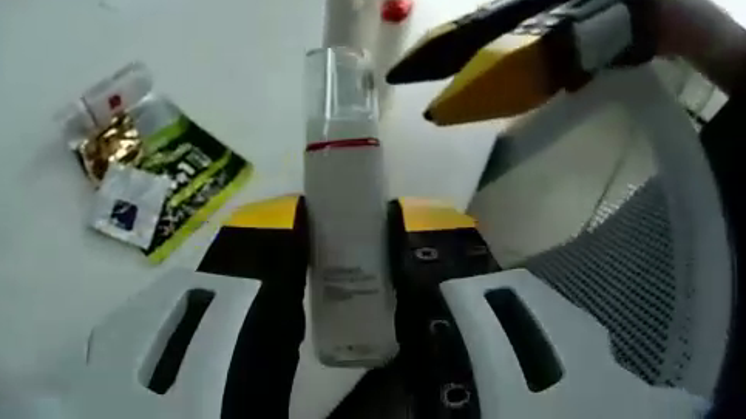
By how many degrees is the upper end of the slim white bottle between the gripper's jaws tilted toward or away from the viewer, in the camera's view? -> 5° away
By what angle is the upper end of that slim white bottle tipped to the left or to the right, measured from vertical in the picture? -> 2° left
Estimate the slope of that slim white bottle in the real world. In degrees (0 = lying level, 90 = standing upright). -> 24°
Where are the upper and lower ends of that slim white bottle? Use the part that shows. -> 341,46 and 352,368
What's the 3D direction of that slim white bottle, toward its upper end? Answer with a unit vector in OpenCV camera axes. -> [-0.06, -1.00, 0.06]
